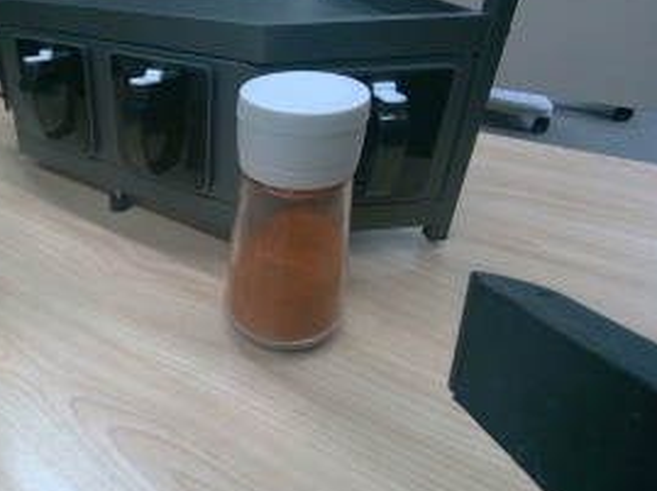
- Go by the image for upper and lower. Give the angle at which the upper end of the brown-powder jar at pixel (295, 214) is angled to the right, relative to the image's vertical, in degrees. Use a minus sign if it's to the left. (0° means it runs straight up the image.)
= 6
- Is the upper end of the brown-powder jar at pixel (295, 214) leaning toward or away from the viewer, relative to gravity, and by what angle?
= 0 degrees
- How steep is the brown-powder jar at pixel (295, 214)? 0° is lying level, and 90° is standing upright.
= 89 degrees
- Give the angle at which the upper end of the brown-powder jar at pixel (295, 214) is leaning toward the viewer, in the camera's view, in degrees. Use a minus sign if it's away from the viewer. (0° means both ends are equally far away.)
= 32
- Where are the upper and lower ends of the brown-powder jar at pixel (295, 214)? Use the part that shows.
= (310, 72) and (280, 349)
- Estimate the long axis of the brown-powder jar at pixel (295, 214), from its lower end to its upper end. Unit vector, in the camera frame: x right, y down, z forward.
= [0.12, -0.83, -0.54]
